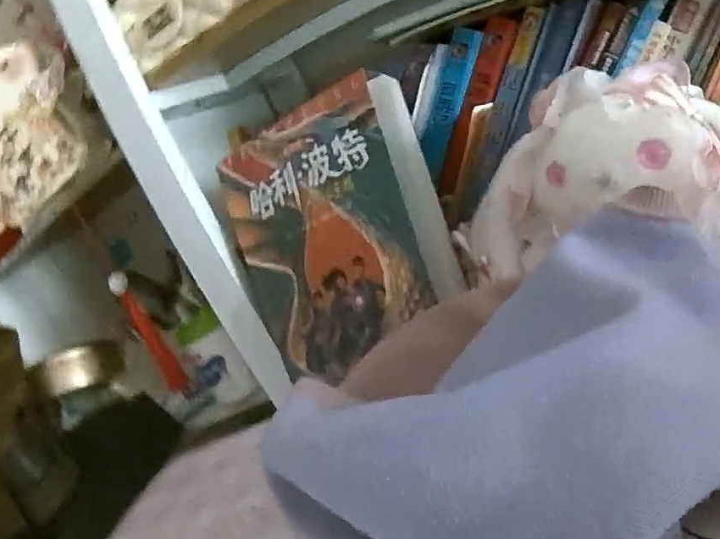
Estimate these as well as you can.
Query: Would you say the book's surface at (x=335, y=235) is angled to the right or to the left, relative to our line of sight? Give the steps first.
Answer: Normal (right, down, forward): x=-0.60, y=0.19, z=-0.77
Result: to the left
